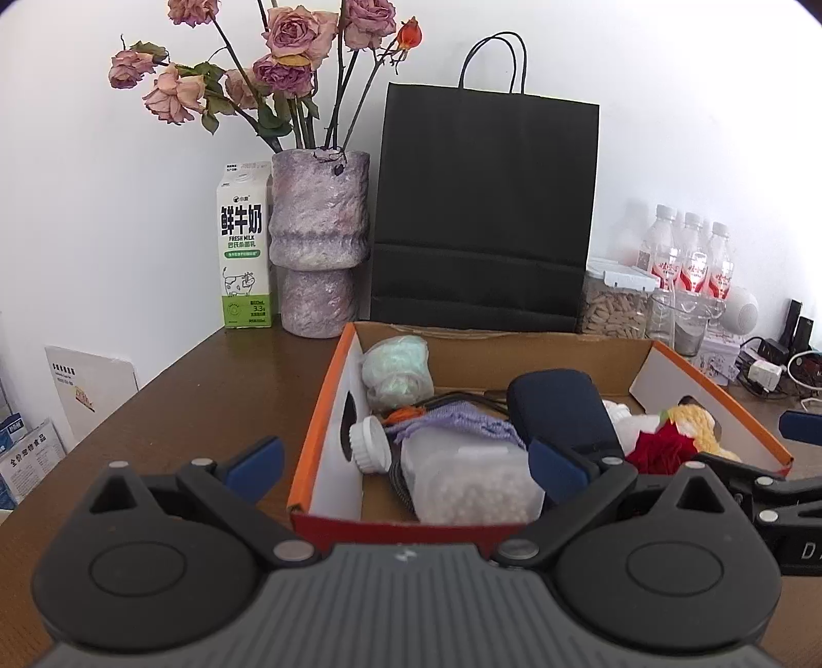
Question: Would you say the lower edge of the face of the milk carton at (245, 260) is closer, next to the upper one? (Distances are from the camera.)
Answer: Nope.

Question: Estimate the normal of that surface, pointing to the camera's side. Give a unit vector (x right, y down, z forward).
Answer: x=0.15, y=0.35, z=-0.92

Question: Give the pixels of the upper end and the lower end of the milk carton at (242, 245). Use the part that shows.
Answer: (239, 162) and (250, 329)

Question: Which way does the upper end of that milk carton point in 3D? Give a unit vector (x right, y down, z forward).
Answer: x=0.02, y=-0.94, z=-0.35

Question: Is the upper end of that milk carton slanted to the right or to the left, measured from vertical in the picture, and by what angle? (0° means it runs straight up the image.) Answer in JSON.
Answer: {"direction": "left", "degrees": 4}

